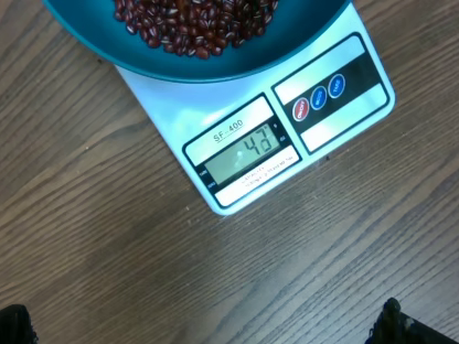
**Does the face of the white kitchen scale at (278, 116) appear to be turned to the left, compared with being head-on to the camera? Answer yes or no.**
no

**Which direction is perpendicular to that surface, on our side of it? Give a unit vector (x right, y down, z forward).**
[0.13, 0.20, -0.97]

